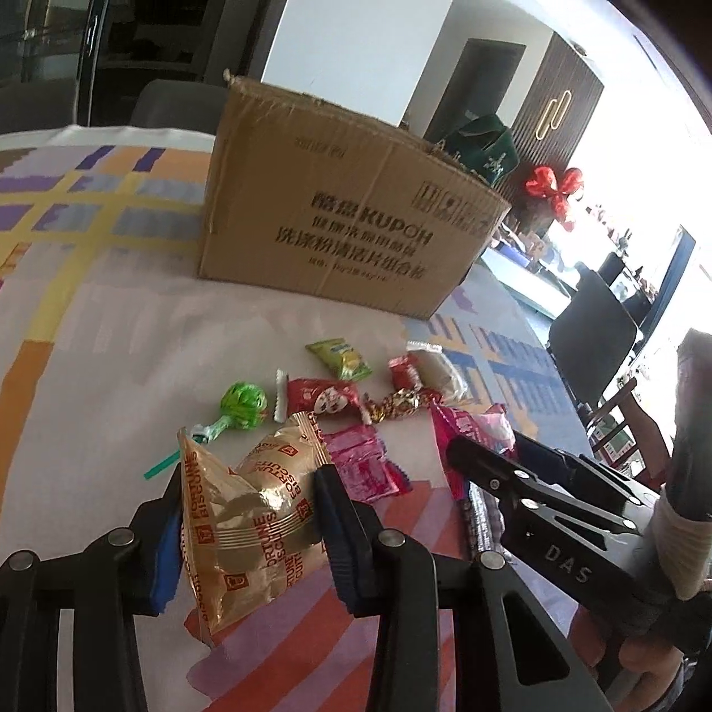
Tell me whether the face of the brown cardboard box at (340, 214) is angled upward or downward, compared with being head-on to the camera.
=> down
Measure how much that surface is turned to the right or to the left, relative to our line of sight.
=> right by 15°
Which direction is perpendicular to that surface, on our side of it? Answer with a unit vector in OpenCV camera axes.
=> x=0.22, y=0.78, z=-0.59
